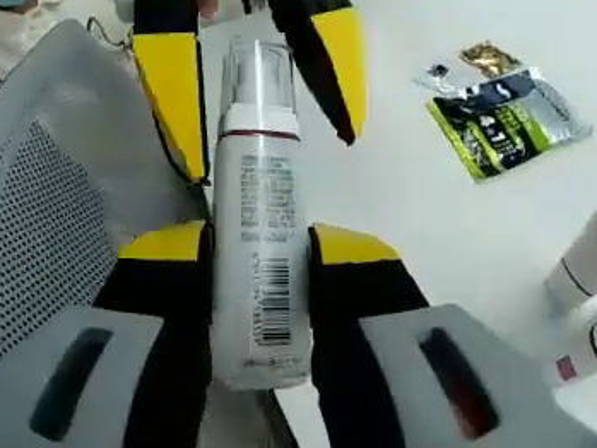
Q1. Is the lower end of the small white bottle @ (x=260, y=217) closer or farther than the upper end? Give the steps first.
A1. Ends: lower (x=267, y=389); upper (x=254, y=41)
Axis, upper to lower (right, down, forward): x=0.08, y=0.96, z=-0.25
Result: Closer

